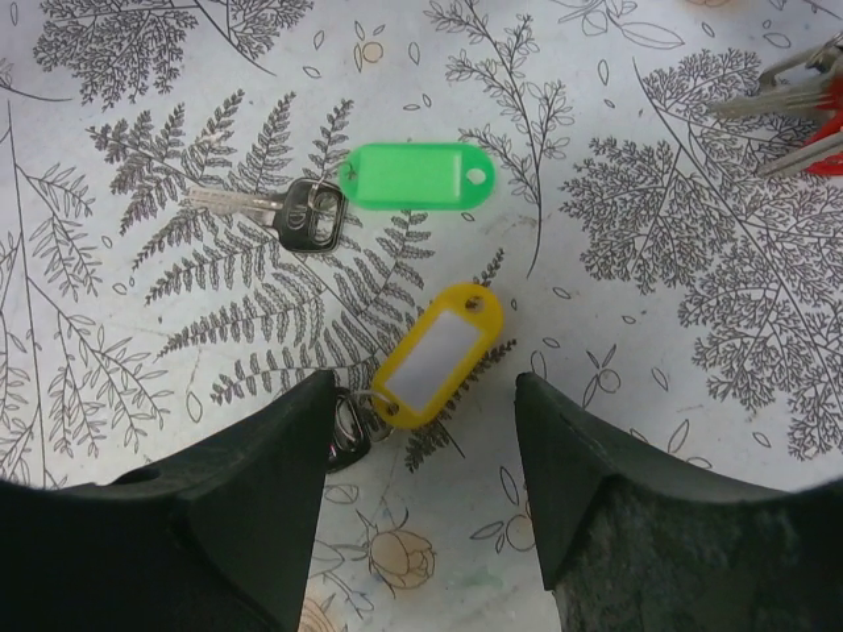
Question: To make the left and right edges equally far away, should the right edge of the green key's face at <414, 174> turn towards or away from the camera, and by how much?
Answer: Turn it away from the camera by 3 degrees.

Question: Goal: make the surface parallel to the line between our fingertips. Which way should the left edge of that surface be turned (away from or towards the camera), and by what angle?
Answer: Turn it towards the camera by 1 degree.

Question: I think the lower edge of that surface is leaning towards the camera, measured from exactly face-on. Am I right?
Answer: Yes.

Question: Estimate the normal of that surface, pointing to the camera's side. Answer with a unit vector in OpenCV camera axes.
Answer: [-0.04, -0.10, -0.99]

